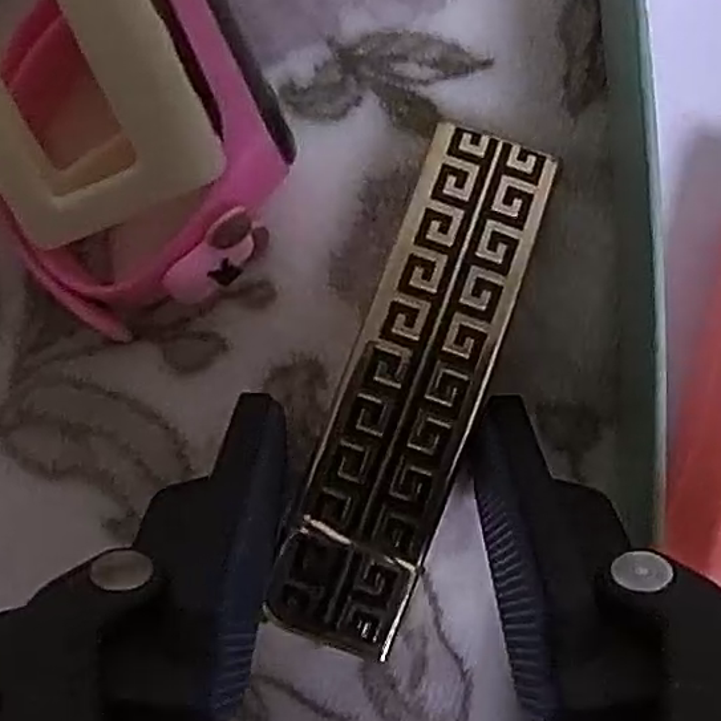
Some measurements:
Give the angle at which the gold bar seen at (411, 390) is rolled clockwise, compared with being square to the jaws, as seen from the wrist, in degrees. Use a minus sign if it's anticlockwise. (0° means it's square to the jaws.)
23
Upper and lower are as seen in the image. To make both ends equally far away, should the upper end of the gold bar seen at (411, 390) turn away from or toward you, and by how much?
Turn it 3 deg toward me.
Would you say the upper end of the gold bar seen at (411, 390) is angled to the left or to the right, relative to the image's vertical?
To the right.
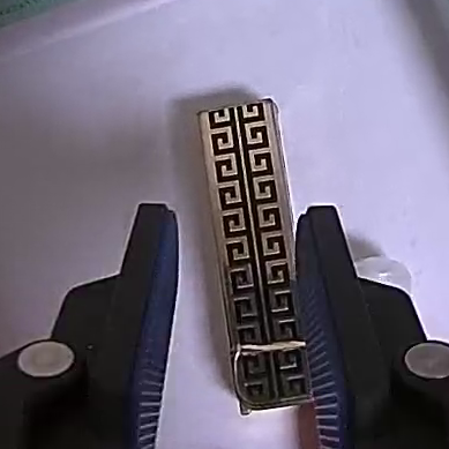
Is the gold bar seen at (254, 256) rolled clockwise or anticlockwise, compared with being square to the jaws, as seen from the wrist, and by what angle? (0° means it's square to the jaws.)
8 deg anticlockwise.
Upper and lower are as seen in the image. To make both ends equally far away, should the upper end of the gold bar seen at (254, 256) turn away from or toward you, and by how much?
Turn it 5 deg toward me.
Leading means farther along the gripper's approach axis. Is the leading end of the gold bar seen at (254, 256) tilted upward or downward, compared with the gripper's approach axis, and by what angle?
52 deg upward.
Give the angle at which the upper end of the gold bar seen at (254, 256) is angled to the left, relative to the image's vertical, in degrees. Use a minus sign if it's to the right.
7
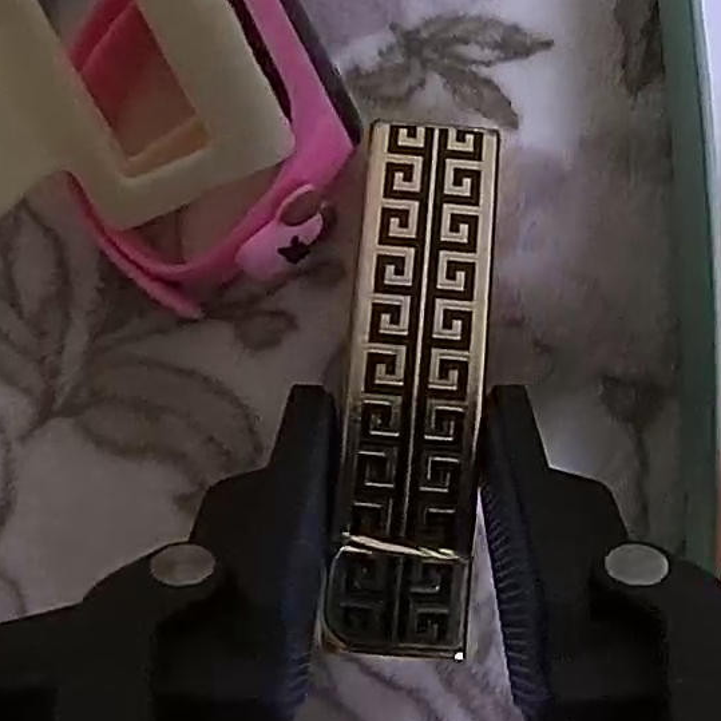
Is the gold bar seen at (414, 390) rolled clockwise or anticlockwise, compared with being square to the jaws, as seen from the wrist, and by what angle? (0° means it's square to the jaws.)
6 deg clockwise.
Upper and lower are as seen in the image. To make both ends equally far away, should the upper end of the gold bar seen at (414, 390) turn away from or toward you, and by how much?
Turn it 7 deg toward me.
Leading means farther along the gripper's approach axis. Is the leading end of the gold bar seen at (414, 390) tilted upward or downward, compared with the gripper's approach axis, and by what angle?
55 deg upward.
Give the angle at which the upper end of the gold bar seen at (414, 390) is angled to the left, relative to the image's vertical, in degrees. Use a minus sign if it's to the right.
-5
